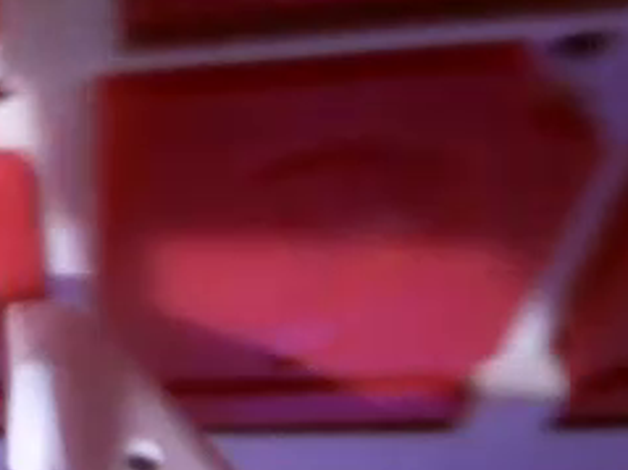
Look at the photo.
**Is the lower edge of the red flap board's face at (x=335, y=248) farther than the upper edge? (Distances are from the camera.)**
yes

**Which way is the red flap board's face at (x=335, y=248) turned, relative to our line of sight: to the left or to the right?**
right

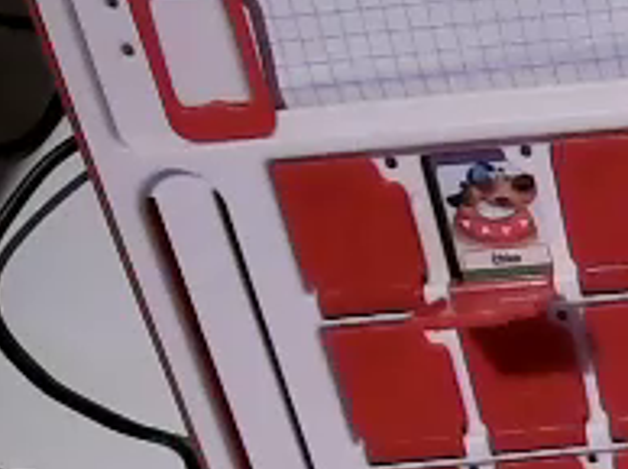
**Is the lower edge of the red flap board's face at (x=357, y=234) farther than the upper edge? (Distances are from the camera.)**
yes

